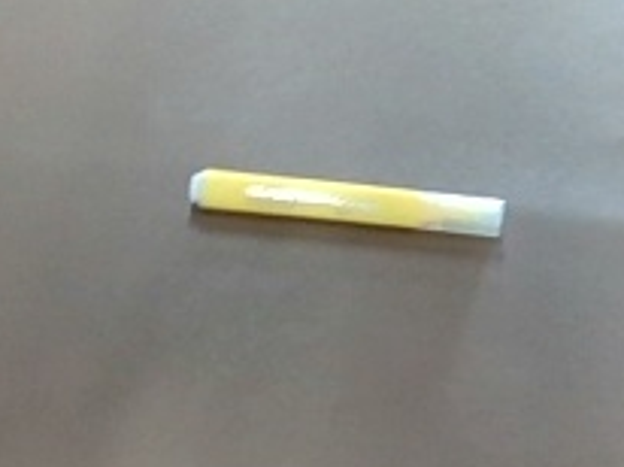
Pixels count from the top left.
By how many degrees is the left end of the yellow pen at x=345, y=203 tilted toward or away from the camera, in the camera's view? 1° away
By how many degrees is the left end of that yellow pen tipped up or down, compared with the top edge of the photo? 6° up
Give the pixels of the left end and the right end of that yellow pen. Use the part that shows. x=191, y=187 and x=503, y=219
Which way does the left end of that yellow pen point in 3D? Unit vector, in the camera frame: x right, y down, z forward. (-0.99, -0.11, 0.04)
